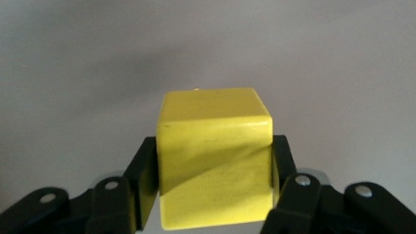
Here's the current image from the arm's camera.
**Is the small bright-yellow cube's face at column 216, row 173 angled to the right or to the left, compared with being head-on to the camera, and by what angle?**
Right by 5 deg

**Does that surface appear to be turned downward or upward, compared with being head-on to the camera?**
Down

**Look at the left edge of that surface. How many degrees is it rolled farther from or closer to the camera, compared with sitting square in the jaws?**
Closer by 7 deg

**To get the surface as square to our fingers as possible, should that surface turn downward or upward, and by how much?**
Turn it down by 3 deg

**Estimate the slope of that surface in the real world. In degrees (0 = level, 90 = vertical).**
17 deg

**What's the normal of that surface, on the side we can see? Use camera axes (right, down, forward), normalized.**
[0.05, 0.31, -0.95]

